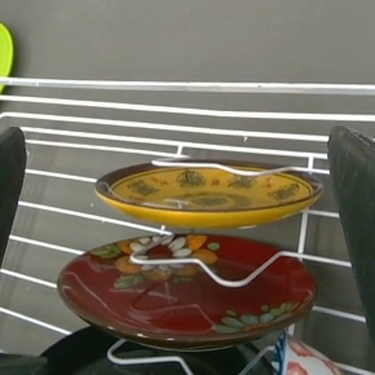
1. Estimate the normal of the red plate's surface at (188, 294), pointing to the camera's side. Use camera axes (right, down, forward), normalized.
[0.03, -0.97, -0.25]
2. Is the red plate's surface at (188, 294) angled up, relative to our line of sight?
Yes
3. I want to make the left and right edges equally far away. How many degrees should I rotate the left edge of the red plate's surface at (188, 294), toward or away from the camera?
Turn it 4° away from the camera
